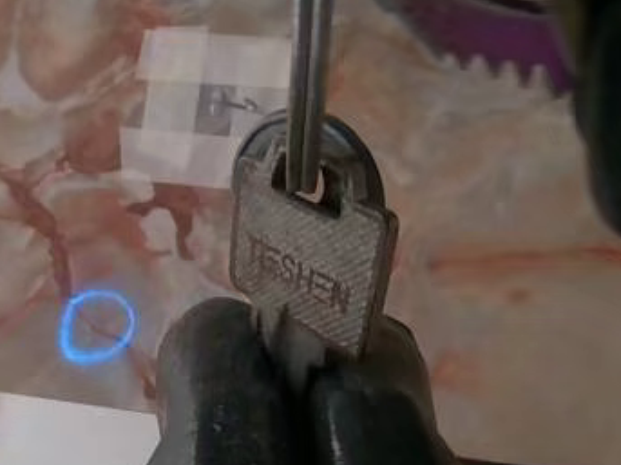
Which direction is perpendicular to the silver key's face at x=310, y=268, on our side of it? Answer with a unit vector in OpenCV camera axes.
(-0.56, 0.15, -0.82)

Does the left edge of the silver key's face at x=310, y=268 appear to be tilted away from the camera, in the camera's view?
yes

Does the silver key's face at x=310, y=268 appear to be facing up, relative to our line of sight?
no

